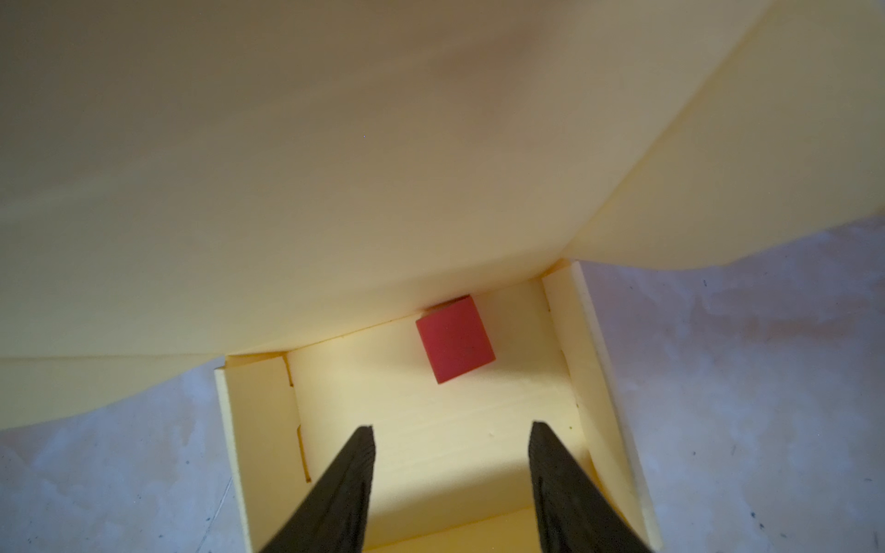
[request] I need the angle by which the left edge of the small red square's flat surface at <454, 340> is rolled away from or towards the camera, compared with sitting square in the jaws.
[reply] 4 degrees away from the camera
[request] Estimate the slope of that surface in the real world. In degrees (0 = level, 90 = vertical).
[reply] 4 degrees
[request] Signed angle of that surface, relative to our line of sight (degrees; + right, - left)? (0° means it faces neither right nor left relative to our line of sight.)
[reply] -2
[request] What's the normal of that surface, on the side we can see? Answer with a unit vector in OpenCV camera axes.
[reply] (-0.07, -0.17, -0.98)
